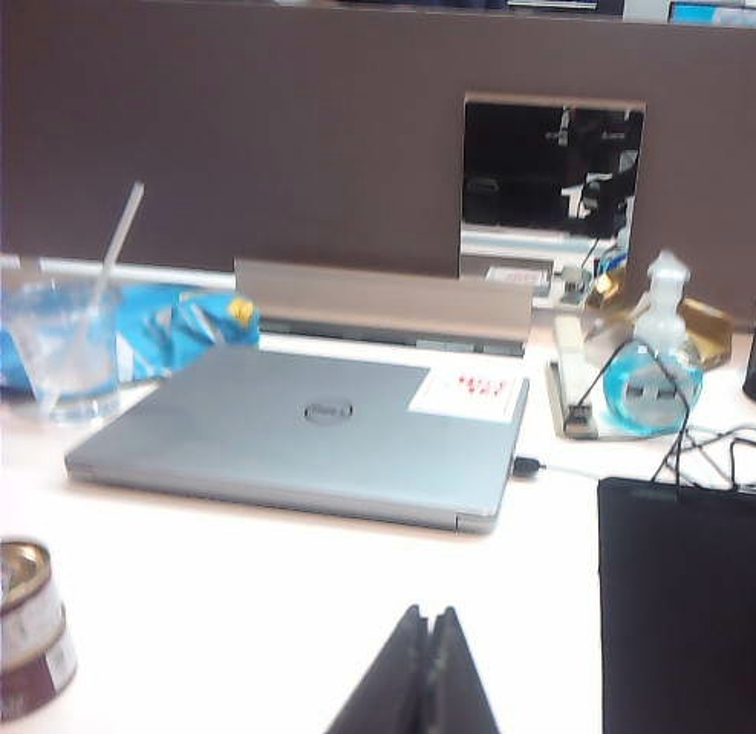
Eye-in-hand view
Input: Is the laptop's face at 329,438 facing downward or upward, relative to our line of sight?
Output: Up.
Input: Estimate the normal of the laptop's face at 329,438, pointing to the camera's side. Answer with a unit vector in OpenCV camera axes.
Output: x=-0.02, y=-0.91, z=-0.42
